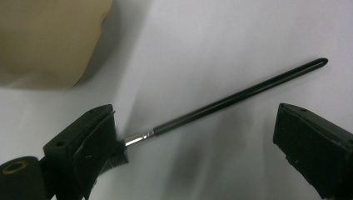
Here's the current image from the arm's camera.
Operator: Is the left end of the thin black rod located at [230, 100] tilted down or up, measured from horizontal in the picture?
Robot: Down
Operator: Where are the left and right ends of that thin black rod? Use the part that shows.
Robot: [153, 132] and [327, 59]
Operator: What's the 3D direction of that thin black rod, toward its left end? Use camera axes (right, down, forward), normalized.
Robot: [-0.92, 0.39, 0.04]
